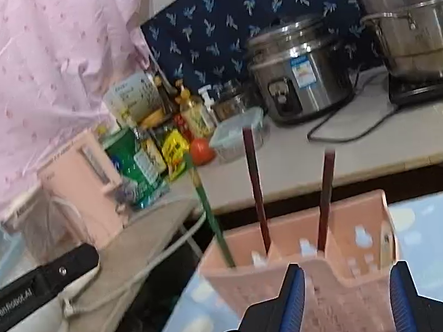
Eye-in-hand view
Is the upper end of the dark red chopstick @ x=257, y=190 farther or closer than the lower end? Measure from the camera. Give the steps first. Ends: upper x=246, y=126; lower x=269, y=253
Axis, lower to upper (right, down, forward): [-0.20, -0.93, -0.31]
Result: Closer.
